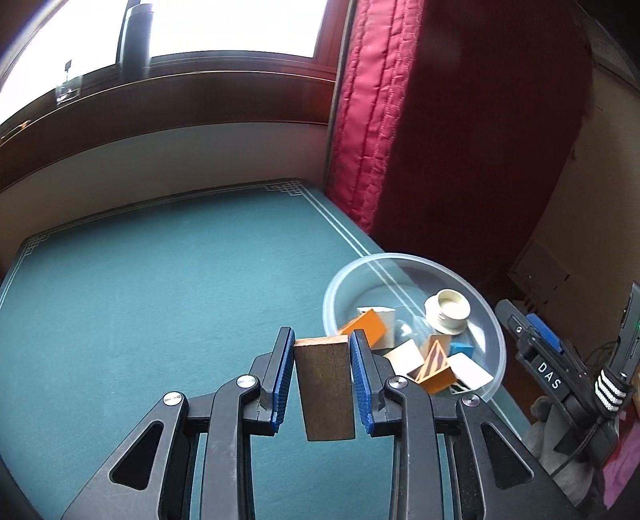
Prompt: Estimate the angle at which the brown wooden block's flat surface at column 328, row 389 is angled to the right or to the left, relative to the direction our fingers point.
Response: To the left by 7°

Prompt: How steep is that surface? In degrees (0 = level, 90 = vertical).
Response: 44°

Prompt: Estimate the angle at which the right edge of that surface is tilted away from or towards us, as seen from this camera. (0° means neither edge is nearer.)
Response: Towards us by 4°

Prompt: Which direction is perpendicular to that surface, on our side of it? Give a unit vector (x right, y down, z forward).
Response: [-0.10, -0.17, -0.98]

